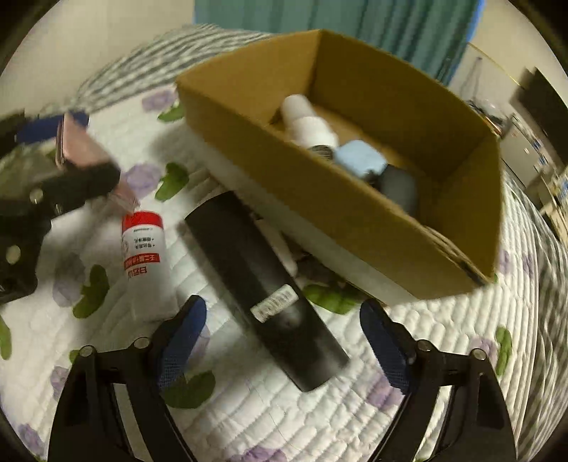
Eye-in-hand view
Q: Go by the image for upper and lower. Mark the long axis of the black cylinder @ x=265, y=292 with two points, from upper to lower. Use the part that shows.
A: x=208, y=199 and x=327, y=380
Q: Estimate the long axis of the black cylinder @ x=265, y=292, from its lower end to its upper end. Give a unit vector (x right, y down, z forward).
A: [-0.55, -0.81, 0.19]
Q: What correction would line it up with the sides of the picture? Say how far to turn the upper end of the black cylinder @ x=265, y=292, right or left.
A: Turn it 33 deg right
